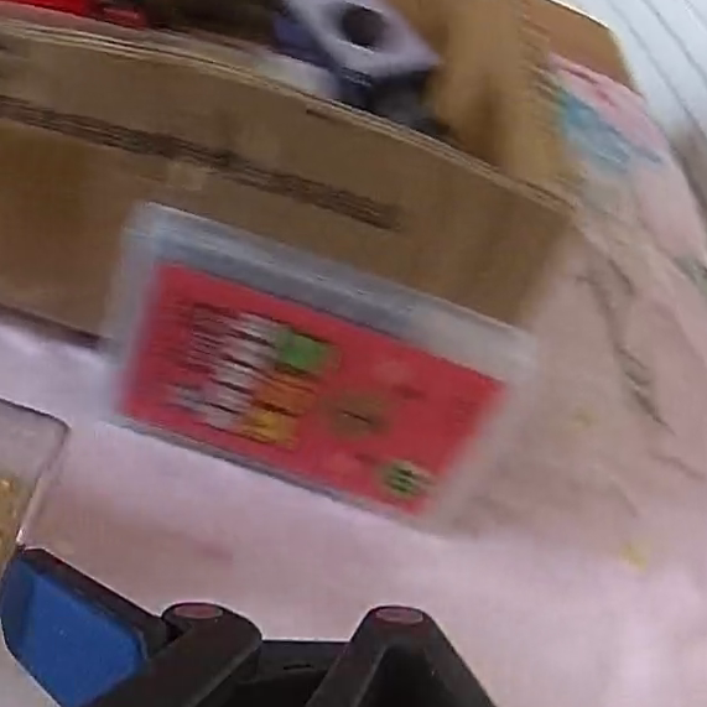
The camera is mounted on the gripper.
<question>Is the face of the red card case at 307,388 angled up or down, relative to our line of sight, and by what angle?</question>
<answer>down by 43°</answer>
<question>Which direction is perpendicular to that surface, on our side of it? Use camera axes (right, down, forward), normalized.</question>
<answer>(-0.03, 0.65, -0.75)</answer>
